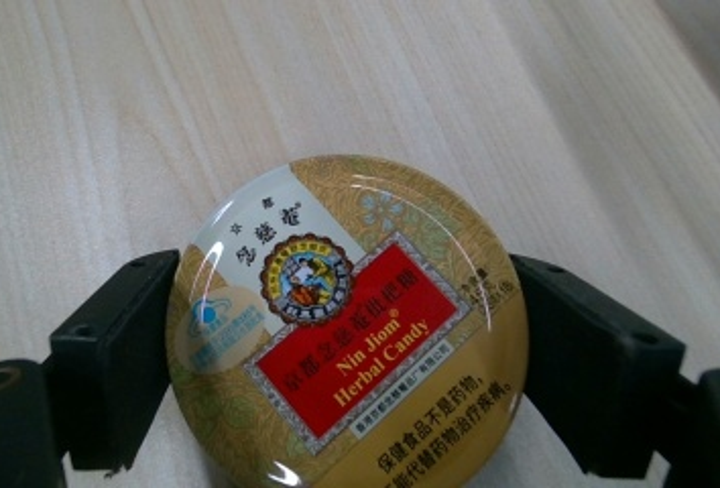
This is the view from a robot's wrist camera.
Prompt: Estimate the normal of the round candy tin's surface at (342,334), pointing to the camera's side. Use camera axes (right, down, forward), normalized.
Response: x=0.12, y=-0.21, z=-0.97

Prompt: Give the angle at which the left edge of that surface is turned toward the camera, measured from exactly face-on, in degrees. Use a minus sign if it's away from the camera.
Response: 5

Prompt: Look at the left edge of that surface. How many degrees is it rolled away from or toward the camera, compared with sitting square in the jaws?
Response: Away by 2°

